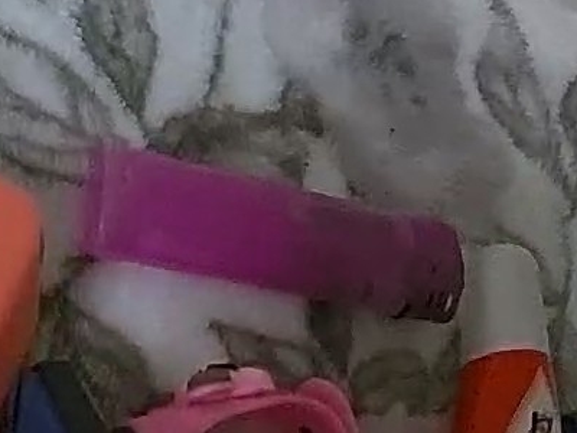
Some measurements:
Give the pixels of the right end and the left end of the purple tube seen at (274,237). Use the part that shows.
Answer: (462,281) and (82,193)
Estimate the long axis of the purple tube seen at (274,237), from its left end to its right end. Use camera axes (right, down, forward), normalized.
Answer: [0.84, 0.20, 0.50]
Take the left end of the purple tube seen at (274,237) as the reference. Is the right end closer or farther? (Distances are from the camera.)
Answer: Farther.
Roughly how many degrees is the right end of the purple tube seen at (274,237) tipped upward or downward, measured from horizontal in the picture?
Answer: Down by 13 degrees.
